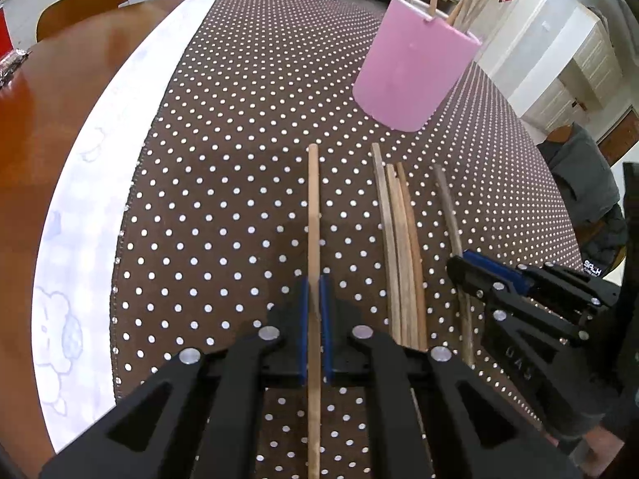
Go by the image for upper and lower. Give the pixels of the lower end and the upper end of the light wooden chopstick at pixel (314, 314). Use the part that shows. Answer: (314, 478) and (313, 143)
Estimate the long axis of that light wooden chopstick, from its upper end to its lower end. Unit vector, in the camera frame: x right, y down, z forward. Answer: x=0.01, y=0.93, z=-0.36
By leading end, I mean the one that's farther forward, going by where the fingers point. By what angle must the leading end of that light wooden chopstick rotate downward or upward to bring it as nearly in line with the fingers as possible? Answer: turn it down by 49 deg
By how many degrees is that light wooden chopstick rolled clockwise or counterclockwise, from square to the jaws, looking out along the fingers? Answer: 0 deg
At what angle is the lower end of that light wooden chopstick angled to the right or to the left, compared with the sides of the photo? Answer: 0 deg
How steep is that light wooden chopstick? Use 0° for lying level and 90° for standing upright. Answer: 0 deg
